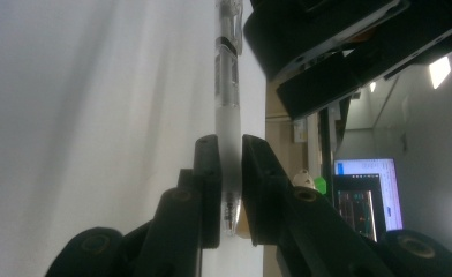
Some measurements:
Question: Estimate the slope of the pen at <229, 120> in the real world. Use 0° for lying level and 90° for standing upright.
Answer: 4 degrees

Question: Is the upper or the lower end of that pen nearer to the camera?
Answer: lower

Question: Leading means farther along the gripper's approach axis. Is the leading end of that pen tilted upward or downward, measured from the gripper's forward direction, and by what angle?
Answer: up by 54 degrees

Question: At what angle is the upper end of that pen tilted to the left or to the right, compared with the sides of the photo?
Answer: left by 1 degree

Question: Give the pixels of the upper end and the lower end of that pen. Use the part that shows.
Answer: <227, 0> and <231, 234>

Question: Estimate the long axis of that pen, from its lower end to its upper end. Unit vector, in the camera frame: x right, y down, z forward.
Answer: (-0.01, -0.95, 0.31)

